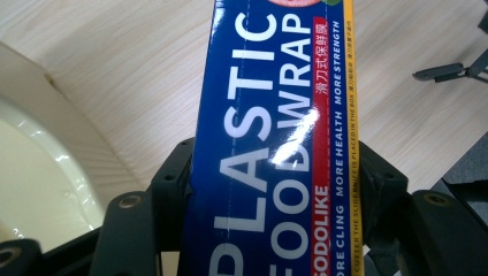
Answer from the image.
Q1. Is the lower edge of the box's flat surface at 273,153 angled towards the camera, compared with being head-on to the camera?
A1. Yep.

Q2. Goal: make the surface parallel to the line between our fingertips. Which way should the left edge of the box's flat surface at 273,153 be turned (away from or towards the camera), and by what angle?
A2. 0°.

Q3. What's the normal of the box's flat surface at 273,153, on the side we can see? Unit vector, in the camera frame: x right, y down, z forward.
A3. (0.00, -0.26, -0.97)

